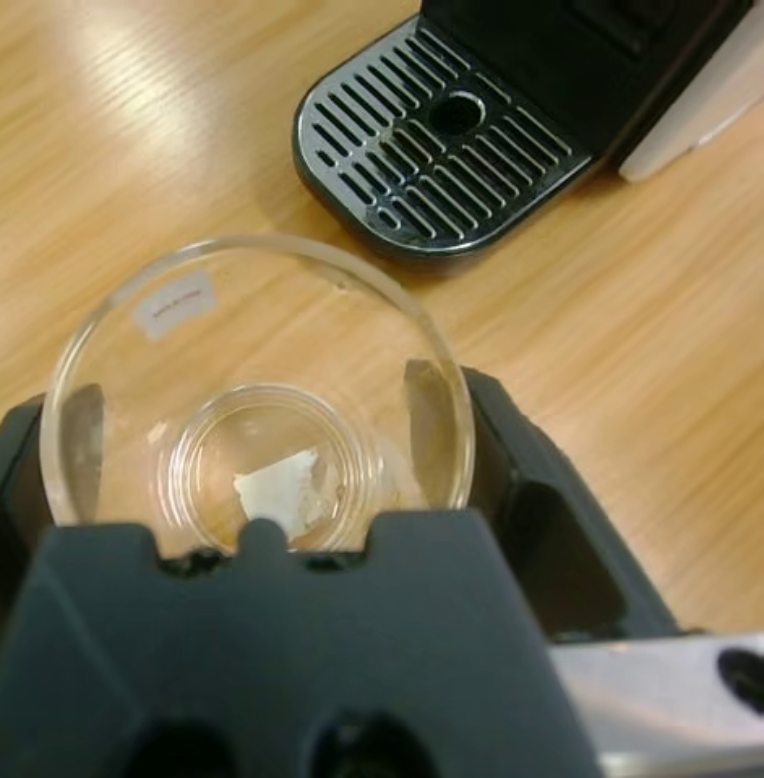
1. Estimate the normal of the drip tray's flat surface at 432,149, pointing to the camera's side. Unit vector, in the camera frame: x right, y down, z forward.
x=0.19, y=-0.29, z=-0.94
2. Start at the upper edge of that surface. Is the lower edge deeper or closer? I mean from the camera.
Closer
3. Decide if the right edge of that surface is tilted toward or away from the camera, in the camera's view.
Away
